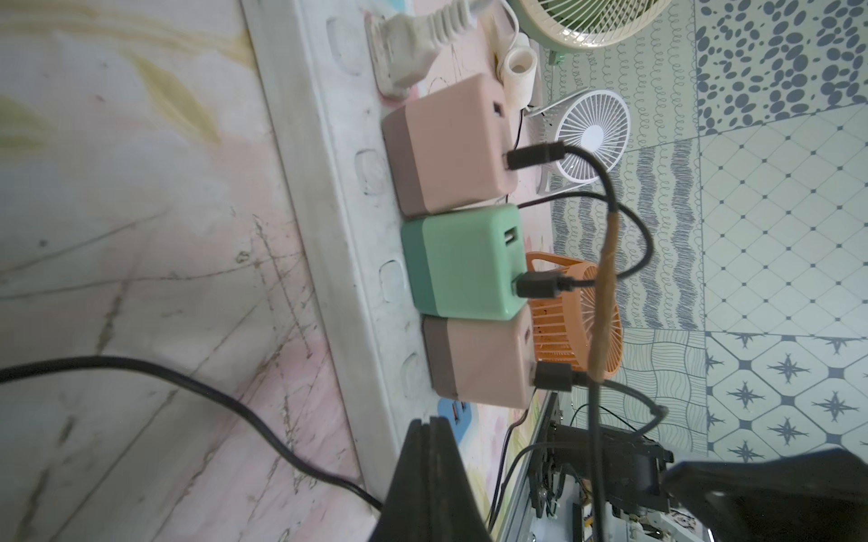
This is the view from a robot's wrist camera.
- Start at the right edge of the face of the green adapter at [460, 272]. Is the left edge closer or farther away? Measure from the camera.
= farther away
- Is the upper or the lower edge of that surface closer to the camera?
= upper
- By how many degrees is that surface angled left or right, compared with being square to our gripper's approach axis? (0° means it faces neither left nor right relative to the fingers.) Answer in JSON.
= {"direction": "left", "degrees": 32}
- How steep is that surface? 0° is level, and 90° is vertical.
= 88°
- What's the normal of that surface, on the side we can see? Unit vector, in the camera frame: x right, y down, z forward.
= x=-0.51, y=0.31, z=-0.80
